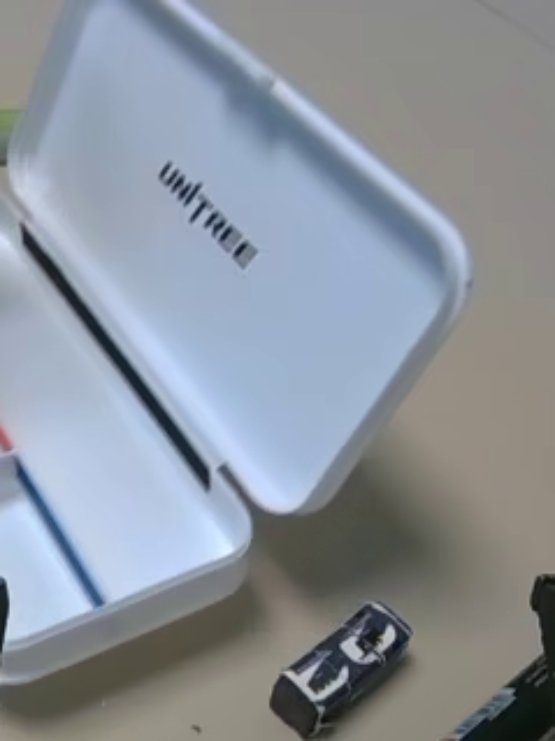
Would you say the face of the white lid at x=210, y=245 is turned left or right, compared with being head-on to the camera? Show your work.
Normal (right, down, forward): x=-0.68, y=-0.15, z=-0.72
Result: Left.
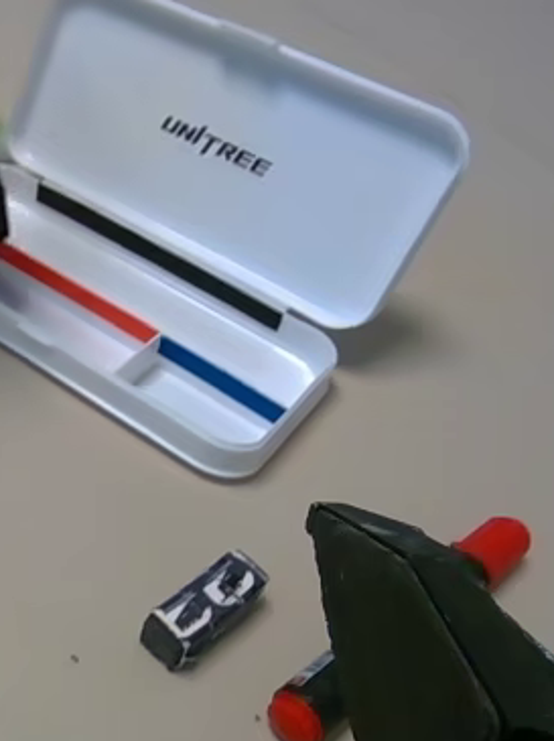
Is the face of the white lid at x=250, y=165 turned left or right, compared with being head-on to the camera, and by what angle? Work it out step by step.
Normal (right, down, forward): x=-0.32, y=0.10, z=-0.94
Result: 21° left.
